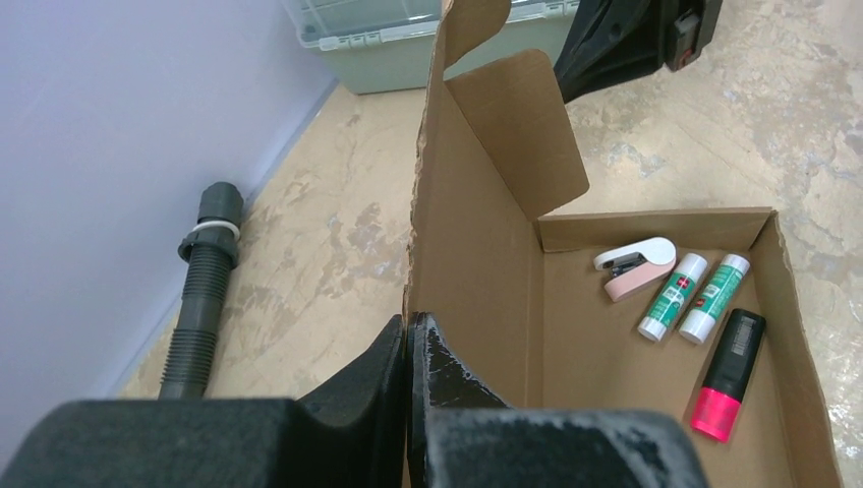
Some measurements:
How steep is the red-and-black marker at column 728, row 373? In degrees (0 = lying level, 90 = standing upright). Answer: 0°
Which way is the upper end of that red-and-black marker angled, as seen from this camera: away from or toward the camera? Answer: away
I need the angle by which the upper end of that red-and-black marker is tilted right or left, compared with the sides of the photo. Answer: right by 19°
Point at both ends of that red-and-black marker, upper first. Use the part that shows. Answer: column 750, row 311 and column 706, row 436
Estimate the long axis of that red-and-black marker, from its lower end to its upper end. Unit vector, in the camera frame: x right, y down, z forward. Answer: x=0.48, y=-0.84, z=0.24
